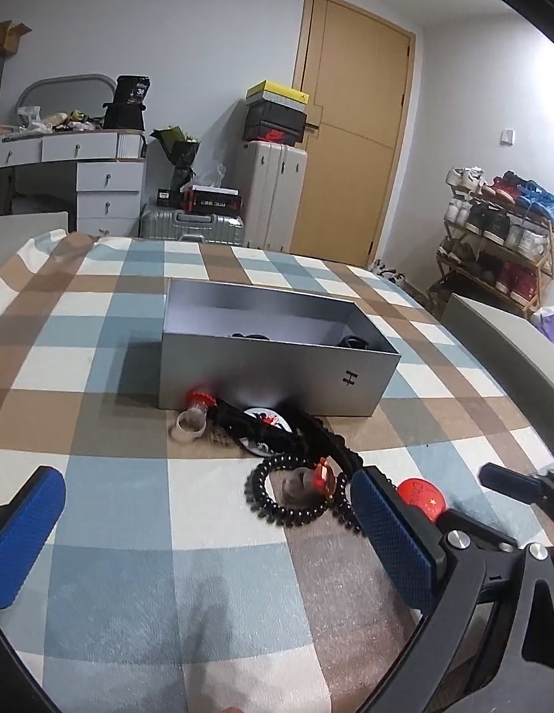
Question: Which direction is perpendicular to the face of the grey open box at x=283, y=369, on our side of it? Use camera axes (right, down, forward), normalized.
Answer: x=0.22, y=0.55, z=-0.80

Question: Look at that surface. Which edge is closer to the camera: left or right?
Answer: Left.

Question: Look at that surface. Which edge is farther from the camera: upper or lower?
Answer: Lower.

